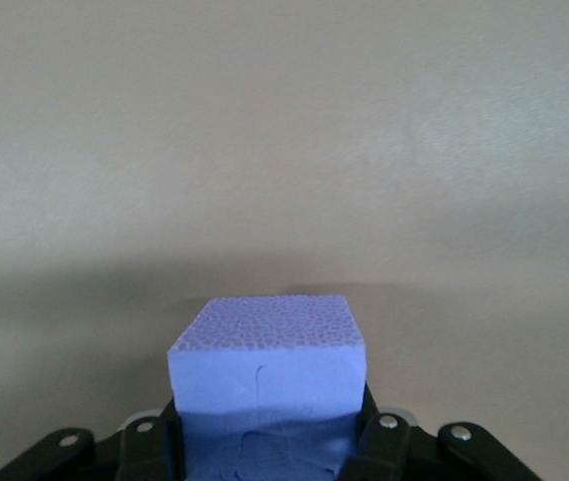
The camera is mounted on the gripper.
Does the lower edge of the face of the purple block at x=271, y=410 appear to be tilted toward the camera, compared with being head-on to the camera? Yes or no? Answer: no
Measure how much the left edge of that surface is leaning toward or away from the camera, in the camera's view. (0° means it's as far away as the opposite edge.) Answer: away by 2°
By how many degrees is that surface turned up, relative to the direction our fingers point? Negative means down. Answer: -4
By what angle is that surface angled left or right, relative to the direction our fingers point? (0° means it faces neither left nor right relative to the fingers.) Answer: right by 2°
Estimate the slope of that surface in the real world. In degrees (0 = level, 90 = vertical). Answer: 7°
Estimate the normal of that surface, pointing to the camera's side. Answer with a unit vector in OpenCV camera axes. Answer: x=-0.01, y=0.18, z=-0.98
